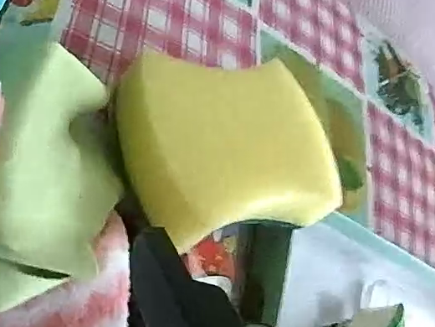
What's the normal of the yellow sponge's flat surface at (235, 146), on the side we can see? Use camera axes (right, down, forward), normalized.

(0.58, -0.43, -0.69)

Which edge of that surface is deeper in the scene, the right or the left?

right

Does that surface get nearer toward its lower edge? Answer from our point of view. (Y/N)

Y

